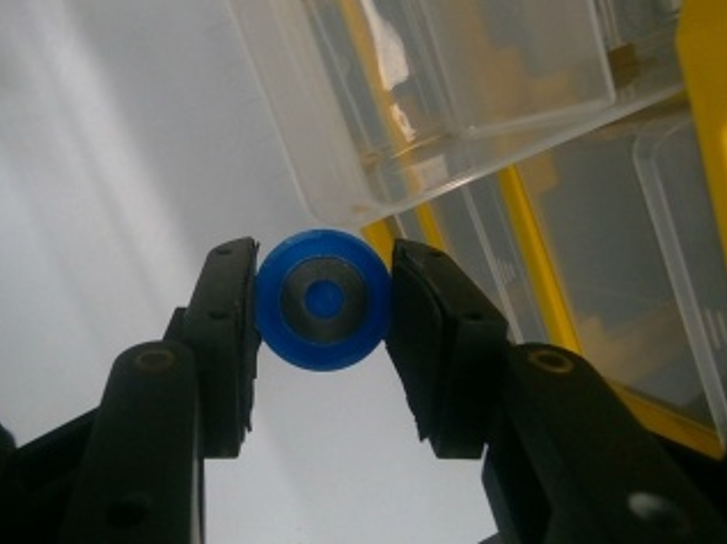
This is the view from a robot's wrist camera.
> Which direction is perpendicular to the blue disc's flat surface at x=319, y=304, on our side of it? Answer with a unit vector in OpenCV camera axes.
x=0.16, y=0.07, z=-0.98
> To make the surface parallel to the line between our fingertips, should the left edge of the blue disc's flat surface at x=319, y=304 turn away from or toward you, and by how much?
0°
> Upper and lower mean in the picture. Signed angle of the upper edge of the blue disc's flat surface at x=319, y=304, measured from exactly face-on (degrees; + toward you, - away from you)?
8
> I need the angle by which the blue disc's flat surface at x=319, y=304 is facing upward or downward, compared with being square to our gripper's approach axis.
Upward by 13°
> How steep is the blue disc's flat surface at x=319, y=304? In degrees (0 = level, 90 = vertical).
11°
